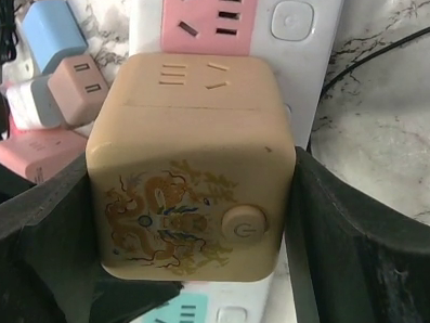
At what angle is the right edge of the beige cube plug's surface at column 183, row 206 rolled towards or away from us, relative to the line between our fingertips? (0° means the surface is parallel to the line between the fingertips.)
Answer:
Away by 2 deg
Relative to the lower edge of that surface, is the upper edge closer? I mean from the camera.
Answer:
Yes
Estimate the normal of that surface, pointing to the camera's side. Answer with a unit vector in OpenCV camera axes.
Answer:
x=0.02, y=0.53, z=-0.84
